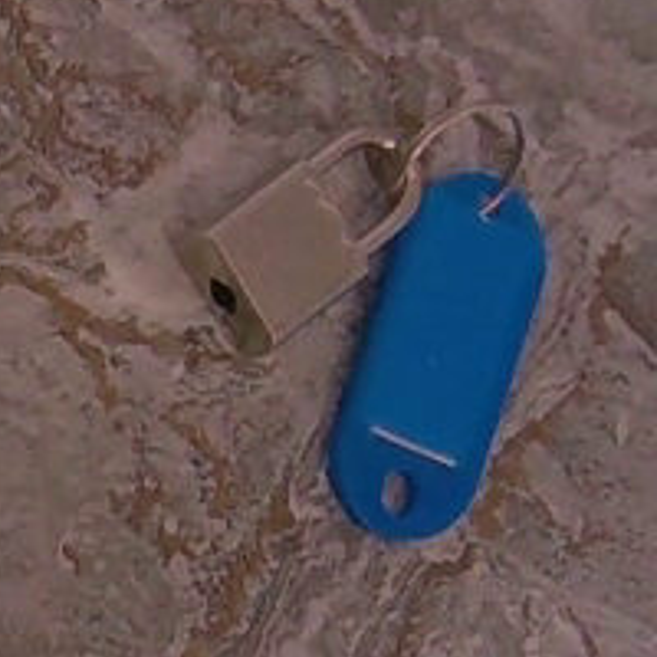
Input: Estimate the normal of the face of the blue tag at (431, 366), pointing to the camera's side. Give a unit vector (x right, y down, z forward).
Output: [0.63, -0.11, -0.77]
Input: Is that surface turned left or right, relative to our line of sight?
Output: right
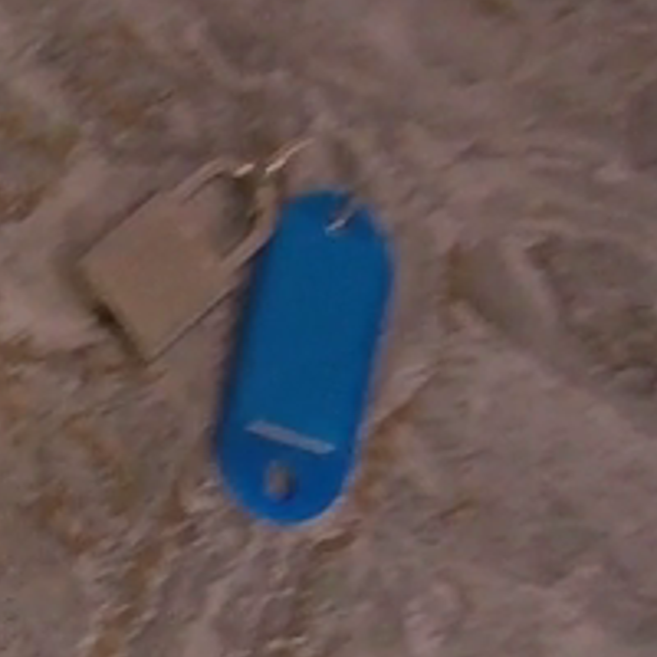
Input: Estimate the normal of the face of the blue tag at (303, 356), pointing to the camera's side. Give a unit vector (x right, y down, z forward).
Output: [0.59, -0.11, -0.80]
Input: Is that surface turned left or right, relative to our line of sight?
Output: right
